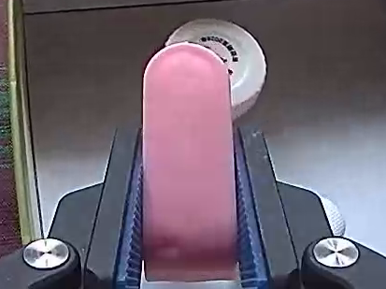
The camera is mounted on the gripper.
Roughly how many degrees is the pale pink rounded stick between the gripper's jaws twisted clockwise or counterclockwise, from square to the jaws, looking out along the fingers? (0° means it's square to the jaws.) 1 deg counterclockwise
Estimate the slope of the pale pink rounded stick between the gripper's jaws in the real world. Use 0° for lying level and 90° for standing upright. 18 deg
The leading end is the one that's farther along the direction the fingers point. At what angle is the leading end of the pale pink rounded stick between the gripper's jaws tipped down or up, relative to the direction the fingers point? 56 deg up
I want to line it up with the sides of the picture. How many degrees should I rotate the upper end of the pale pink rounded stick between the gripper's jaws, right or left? turn it 1 deg right
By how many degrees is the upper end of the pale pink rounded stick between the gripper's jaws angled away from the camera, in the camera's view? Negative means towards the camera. 3
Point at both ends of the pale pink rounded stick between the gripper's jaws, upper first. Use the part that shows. (186, 43) and (189, 281)
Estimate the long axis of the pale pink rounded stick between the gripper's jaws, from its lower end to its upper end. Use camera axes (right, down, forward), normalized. x=-0.02, y=-1.00, z=0.08
